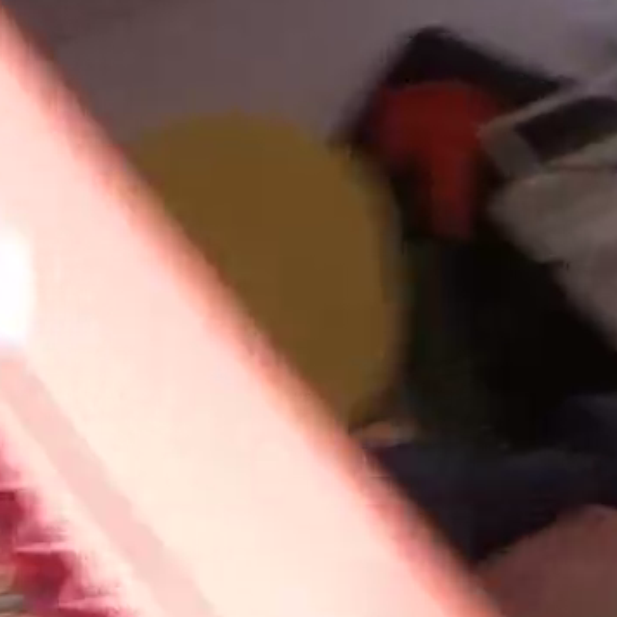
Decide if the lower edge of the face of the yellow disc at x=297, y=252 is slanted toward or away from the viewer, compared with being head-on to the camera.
Toward.

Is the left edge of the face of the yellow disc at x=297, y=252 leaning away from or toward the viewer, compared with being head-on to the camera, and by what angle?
Toward by 12 degrees.

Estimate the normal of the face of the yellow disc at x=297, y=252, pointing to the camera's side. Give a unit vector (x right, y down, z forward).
(0.19, -0.37, -0.91)

